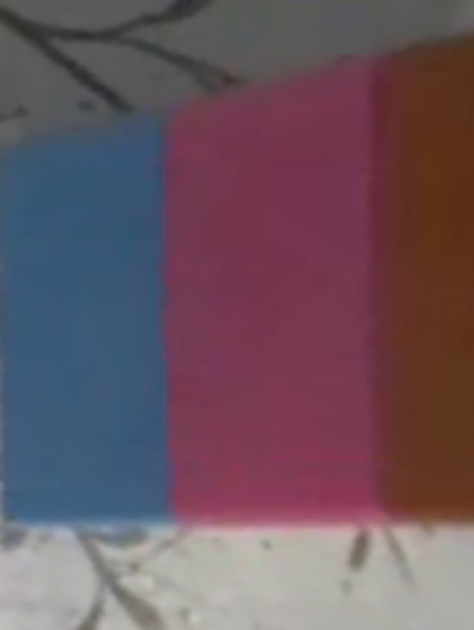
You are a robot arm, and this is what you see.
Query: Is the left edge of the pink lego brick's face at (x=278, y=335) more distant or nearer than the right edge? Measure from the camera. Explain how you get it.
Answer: Normal (right, down, forward): (-0.80, 0.02, -0.59)
Result: More distant
